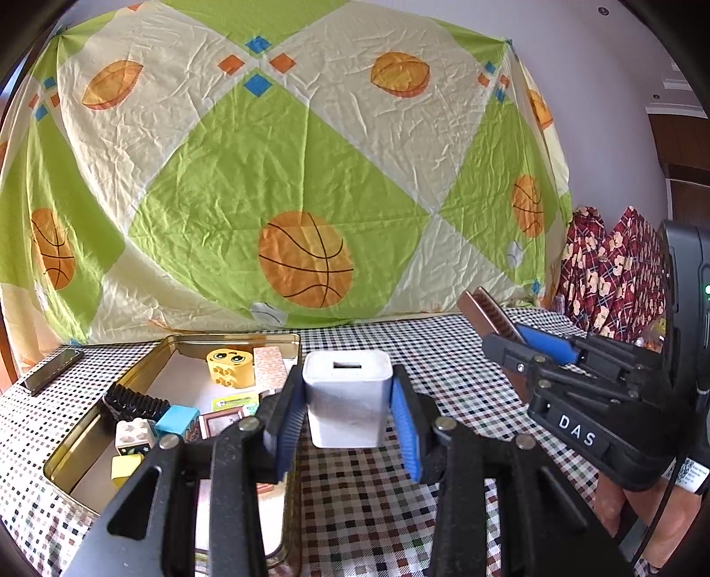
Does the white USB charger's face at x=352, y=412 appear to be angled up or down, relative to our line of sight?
Down.
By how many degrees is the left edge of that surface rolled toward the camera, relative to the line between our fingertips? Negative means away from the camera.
1
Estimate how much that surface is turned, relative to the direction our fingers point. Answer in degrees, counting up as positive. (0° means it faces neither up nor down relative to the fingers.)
-6
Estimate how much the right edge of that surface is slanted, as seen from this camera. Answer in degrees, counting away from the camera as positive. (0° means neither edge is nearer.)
3
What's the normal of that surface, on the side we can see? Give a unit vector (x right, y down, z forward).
x=0.05, y=0.32, z=-0.95
